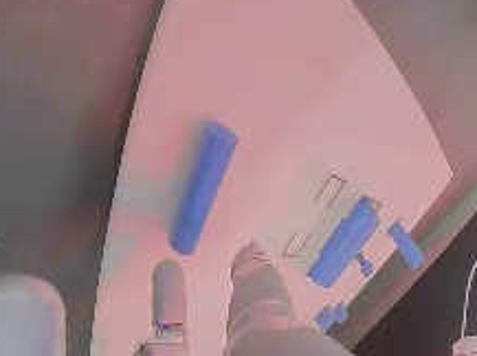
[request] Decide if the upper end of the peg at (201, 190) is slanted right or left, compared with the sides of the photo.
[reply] Right.
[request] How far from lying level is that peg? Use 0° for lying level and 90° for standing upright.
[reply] 0°.
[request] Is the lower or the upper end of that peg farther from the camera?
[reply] Lower.
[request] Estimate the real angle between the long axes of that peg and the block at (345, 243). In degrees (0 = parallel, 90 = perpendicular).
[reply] 5°.
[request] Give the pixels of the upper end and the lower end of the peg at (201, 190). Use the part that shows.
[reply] (224, 127) and (178, 253)
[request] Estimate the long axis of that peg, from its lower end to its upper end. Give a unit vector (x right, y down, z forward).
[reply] (0.44, -0.82, -0.36)
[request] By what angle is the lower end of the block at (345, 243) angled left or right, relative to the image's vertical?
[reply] 38° left.
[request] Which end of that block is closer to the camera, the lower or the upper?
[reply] Upper.
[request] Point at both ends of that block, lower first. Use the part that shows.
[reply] (314, 281) and (375, 204)
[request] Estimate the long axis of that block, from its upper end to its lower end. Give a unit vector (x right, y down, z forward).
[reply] (-0.45, 0.78, 0.44)
